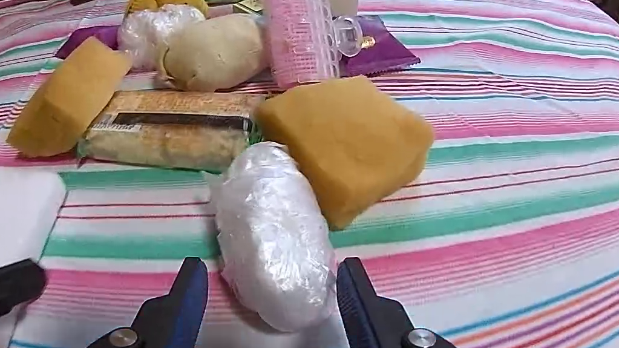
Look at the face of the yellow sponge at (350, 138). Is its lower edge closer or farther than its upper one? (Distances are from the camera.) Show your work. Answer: Normal (right, down, forward): (-0.05, -0.58, -0.82)
Result: closer
